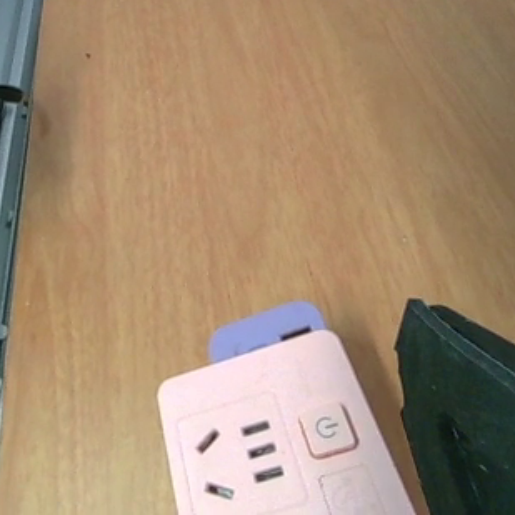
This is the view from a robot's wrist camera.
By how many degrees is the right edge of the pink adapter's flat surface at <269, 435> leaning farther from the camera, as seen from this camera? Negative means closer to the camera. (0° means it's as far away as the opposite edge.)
-13
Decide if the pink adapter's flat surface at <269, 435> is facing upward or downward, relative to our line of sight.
Up.
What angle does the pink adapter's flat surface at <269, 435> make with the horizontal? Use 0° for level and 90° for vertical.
3°.
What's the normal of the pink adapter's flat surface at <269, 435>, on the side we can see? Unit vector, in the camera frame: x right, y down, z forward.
[-0.23, -0.55, -0.81]
